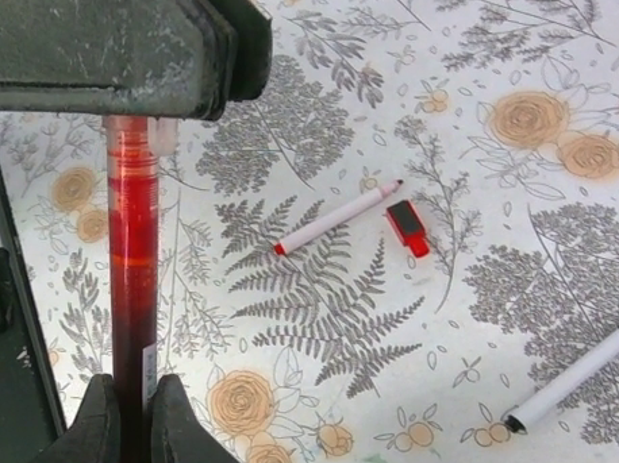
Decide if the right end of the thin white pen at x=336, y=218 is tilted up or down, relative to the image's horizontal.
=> Up
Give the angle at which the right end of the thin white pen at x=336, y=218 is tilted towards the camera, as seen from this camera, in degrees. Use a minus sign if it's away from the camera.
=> -11
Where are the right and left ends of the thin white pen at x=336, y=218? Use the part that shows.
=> x=402, y=182 and x=275, y=251
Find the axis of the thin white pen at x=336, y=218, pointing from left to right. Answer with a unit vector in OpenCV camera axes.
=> (0.87, -0.47, 0.14)
